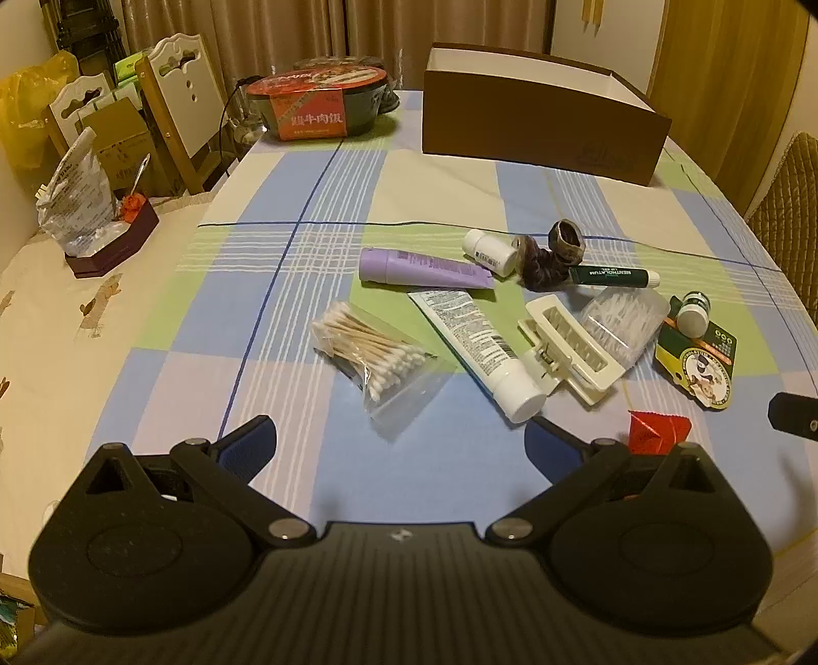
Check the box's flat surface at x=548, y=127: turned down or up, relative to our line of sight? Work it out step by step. Normal (right, down, forward): (-0.10, 0.81, -0.58)
Result: down
